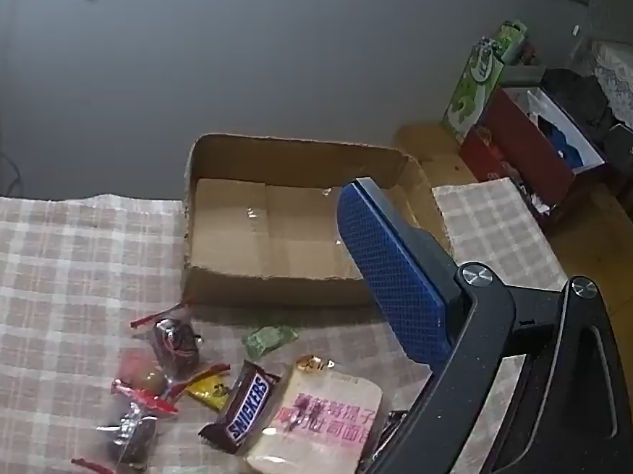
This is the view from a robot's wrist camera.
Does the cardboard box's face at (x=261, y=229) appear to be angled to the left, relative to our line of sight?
No
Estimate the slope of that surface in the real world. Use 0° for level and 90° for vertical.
1 degree
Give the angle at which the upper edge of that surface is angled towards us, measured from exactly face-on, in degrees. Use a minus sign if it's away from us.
-38
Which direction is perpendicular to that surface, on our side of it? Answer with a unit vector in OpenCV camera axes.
(0.32, -0.58, -0.75)
